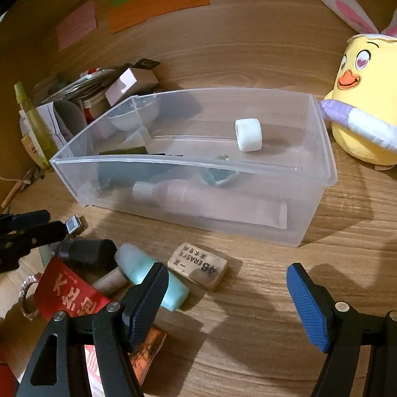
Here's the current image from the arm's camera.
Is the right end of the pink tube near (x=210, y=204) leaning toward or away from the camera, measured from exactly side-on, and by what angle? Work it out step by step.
Ends: right (x=288, y=219); left (x=131, y=189)
Axis, left to right (right, down, forward): (0.93, 0.17, -0.34)
Result: toward by 19°
